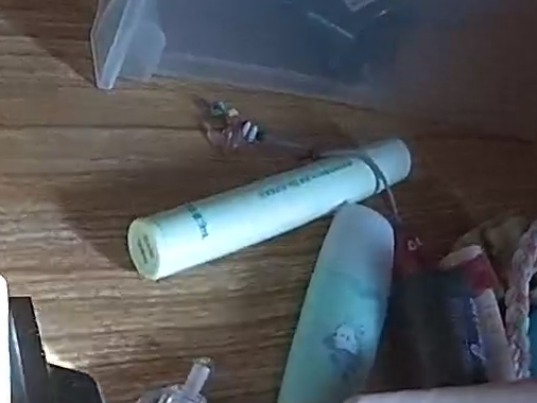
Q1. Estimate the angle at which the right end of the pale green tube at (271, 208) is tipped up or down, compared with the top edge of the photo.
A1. 21 deg up.

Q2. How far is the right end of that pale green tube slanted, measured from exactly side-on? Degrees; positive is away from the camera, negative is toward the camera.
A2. 43

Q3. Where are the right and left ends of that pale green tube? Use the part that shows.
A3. (409, 151) and (130, 259)

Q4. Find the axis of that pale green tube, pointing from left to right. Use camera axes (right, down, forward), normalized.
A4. (0.72, -0.26, 0.65)

